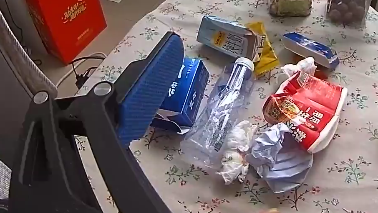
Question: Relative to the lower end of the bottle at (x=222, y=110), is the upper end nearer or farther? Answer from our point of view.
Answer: farther

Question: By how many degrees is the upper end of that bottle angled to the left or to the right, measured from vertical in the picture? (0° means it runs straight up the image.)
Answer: right by 27°

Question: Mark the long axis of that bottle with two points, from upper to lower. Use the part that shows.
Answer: (x=248, y=59) and (x=196, y=161)

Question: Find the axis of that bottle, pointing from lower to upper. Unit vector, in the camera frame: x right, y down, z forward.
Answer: [0.46, -0.72, 0.52]

